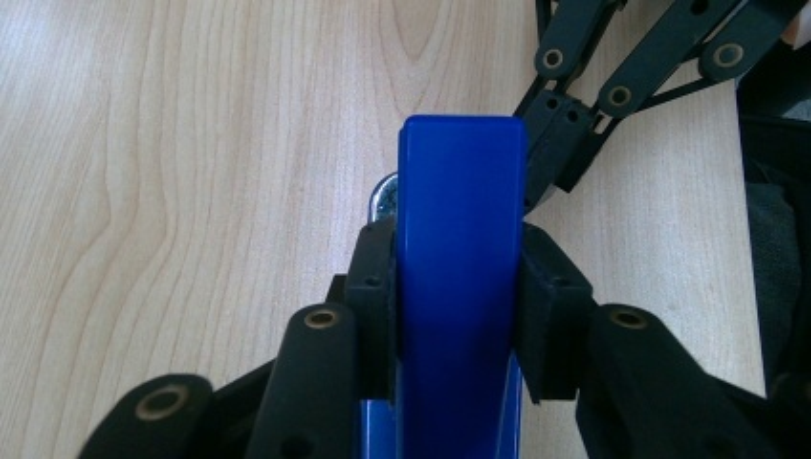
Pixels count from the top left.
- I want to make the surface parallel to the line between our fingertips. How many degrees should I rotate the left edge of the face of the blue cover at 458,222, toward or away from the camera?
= Turn it 2 degrees toward the camera
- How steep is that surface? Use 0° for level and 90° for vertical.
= 5 degrees
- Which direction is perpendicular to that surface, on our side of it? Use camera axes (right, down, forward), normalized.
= (-0.04, -0.12, -0.99)
